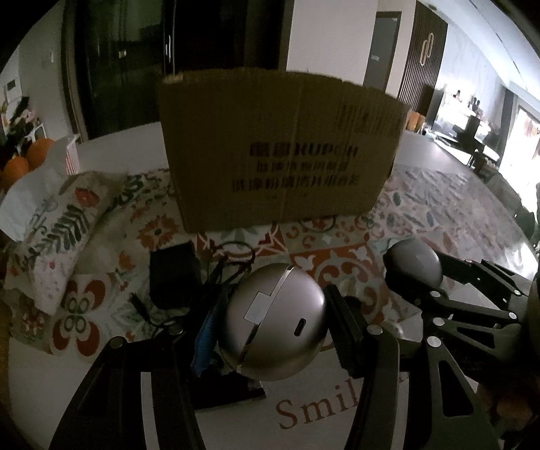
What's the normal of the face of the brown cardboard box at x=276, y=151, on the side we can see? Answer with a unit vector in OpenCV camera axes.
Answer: (0.24, 0.71, -0.67)
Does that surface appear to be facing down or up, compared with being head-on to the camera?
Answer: down
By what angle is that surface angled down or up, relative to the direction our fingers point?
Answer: 34 degrees down
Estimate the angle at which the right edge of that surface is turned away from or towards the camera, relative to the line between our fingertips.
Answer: 14 degrees away
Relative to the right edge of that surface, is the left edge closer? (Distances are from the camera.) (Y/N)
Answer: Y
